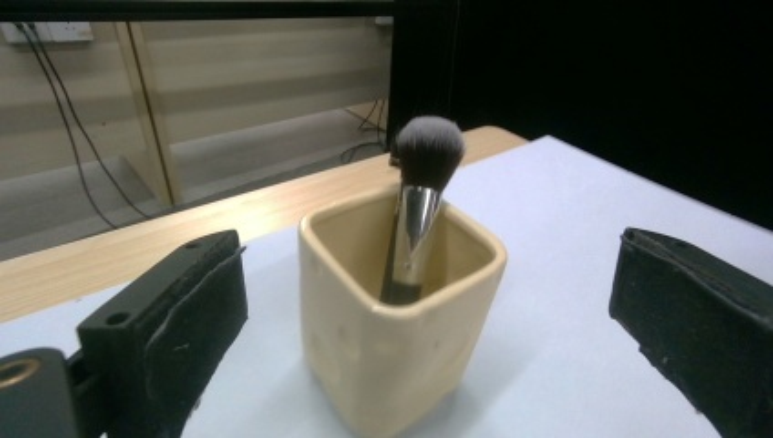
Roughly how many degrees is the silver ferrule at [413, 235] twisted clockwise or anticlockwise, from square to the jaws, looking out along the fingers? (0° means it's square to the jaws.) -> Clockwise by 10 deg
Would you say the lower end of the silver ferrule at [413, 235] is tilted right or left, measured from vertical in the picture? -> Left
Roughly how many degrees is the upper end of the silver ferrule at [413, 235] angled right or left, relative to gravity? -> Left by 2 deg
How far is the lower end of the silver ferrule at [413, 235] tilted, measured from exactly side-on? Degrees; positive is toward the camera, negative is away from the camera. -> -5
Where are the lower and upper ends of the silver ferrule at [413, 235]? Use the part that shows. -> [405, 284] and [421, 187]
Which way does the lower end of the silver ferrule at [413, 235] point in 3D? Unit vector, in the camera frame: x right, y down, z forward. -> x=-0.16, y=0.99, z=0.06
